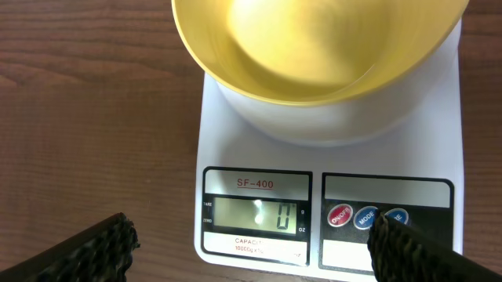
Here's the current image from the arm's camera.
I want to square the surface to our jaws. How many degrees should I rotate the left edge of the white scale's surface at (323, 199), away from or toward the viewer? turn it toward the viewer by 12°
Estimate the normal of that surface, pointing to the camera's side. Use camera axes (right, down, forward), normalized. (-0.21, -0.04, -0.98)
